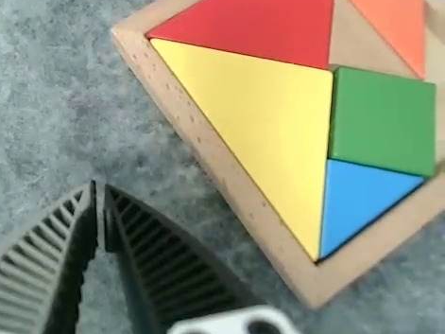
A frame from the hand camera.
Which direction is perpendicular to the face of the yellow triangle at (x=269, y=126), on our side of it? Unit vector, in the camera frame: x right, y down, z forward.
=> x=0.18, y=-0.21, z=-0.96
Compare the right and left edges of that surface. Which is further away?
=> The right edge
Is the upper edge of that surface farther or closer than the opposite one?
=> Farther
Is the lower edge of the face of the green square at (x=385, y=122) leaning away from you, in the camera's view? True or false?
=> False
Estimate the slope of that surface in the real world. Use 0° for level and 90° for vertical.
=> 1 deg
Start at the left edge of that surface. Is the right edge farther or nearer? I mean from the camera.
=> Farther
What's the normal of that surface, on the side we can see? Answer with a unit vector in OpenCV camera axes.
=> x=0.18, y=-0.18, z=-0.97
